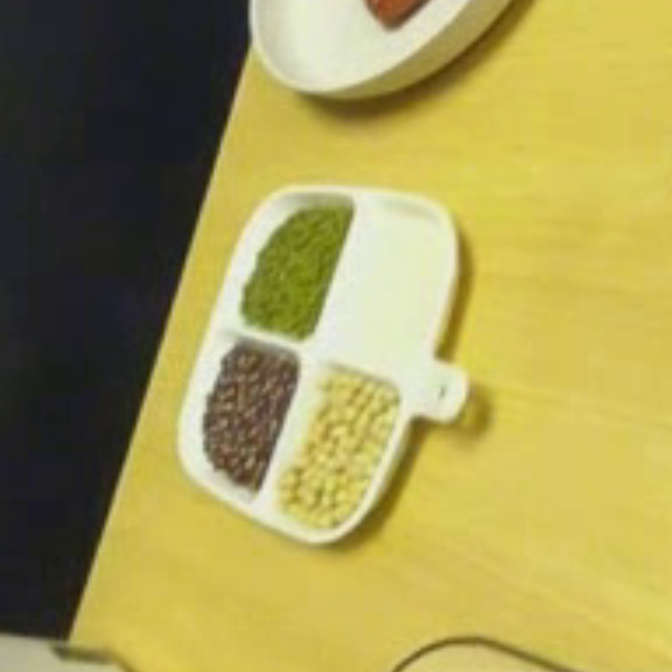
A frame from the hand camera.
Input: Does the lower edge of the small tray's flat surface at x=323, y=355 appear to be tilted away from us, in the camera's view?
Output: no
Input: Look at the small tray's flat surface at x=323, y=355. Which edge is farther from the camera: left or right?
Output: left
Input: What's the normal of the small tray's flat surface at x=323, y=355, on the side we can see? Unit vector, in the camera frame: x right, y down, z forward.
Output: [-0.76, -0.25, -0.60]
